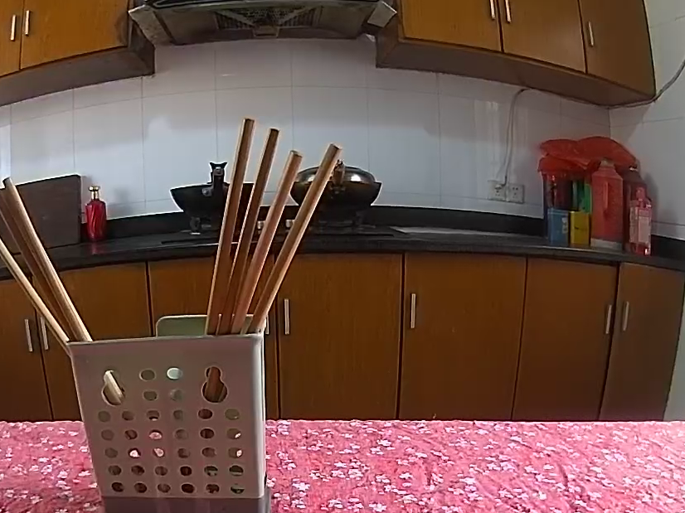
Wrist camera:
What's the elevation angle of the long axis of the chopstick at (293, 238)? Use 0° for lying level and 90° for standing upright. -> 65 degrees
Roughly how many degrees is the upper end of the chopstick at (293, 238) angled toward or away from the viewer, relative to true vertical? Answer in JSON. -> {"direction": "toward", "degrees": 6}
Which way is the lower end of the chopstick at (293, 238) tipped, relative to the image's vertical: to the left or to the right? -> Left
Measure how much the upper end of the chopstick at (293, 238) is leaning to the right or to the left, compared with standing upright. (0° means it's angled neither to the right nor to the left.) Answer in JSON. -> {"direction": "right", "degrees": 24}
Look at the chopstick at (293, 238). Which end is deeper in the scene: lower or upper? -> Lower
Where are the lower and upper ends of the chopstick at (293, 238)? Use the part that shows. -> (252, 333) and (337, 145)
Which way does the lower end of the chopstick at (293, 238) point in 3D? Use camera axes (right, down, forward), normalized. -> [-0.43, 0.89, 0.14]
